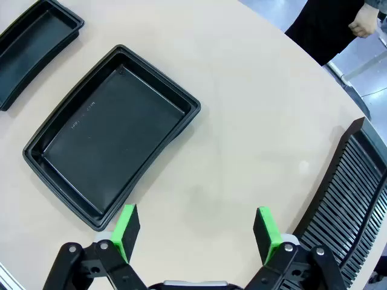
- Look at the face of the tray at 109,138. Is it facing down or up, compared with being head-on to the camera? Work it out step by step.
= Normal (right, down, forward): [0.16, -0.18, -0.97]
Result: Up.
